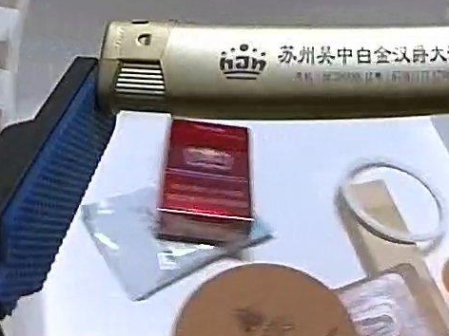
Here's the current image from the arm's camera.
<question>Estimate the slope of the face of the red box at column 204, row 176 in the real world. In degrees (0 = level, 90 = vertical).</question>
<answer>10 degrees</answer>
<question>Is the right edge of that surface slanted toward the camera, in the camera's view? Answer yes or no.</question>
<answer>no</answer>
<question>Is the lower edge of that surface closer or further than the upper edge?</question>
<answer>closer</answer>
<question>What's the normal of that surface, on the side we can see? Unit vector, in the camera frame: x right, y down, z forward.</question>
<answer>x=0.15, y=-0.68, z=-0.71</answer>
